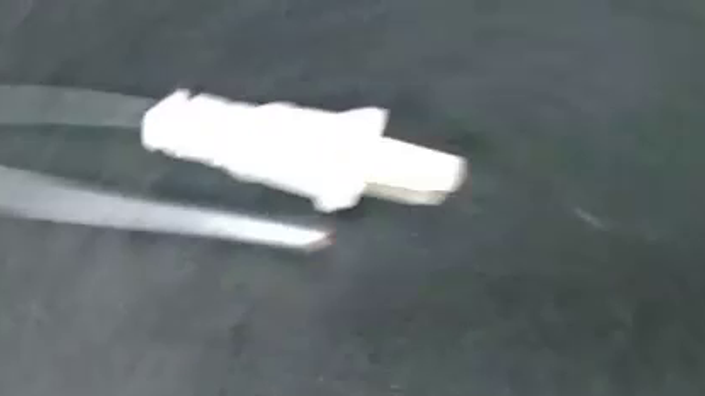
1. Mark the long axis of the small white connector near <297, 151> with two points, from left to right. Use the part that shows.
<141, 118> and <460, 186>
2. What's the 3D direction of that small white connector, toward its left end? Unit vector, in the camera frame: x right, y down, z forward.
x=-0.95, y=-0.23, z=-0.20
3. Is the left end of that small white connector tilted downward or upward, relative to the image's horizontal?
Upward.
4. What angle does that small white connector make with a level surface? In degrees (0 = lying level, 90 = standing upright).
0°.
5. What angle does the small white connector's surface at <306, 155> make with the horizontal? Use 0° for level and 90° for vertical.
0°.
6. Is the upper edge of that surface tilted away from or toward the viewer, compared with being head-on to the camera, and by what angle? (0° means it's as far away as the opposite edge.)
Toward the viewer by 15°.
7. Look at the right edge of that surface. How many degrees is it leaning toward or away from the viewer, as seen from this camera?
Away from the viewer by 4°.
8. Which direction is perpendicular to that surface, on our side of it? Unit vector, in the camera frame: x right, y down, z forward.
x=0.12, y=0.30, z=-0.95
